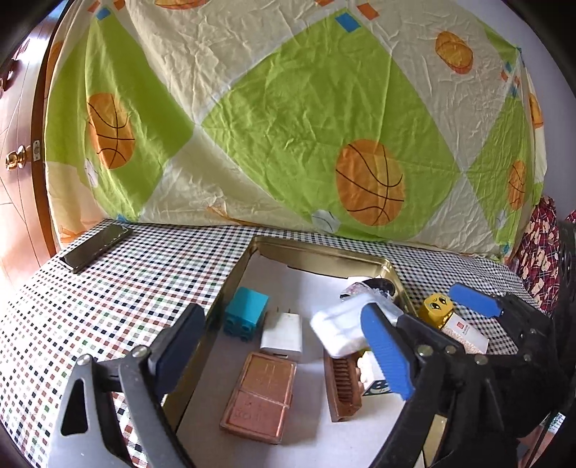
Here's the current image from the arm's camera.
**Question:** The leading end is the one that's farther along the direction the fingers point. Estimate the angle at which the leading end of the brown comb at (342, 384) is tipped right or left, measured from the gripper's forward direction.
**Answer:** right by 3°

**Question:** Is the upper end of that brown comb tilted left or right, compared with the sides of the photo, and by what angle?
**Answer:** left by 8°

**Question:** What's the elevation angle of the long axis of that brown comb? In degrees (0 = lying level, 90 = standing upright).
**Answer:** 2°

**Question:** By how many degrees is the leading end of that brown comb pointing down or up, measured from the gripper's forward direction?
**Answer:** up by 11°

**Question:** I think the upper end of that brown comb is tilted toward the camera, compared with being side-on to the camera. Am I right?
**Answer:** no

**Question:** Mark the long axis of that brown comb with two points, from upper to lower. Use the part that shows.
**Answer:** (337, 347) and (347, 420)

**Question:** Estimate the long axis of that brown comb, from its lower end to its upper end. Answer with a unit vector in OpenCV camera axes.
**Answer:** (0.02, -0.39, 0.92)

